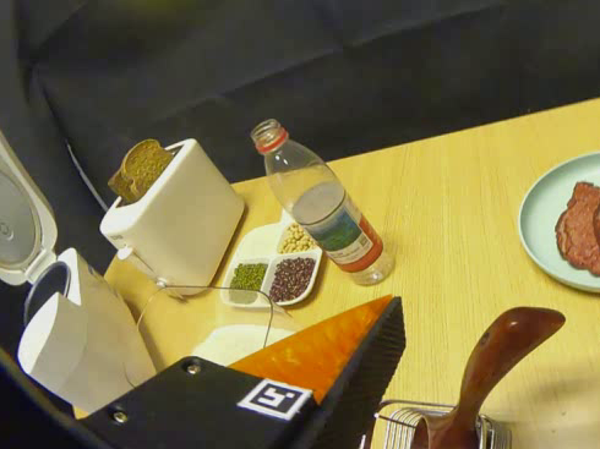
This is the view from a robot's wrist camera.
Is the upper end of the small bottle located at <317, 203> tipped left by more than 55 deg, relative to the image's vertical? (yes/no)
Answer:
No
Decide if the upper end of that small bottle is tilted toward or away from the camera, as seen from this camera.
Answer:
Toward
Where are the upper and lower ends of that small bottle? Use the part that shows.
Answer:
<259, 124> and <383, 278>
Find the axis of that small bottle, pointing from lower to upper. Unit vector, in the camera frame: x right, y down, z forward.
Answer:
[-0.56, -0.70, -0.44]
